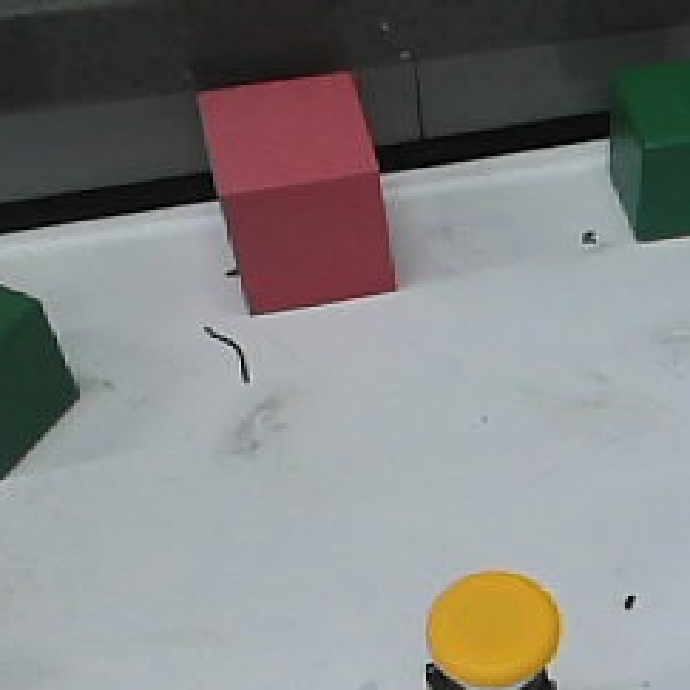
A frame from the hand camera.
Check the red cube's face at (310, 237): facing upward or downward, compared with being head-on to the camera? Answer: down
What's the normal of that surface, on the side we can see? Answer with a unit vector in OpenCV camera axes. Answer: (0.16, 0.72, -0.68)
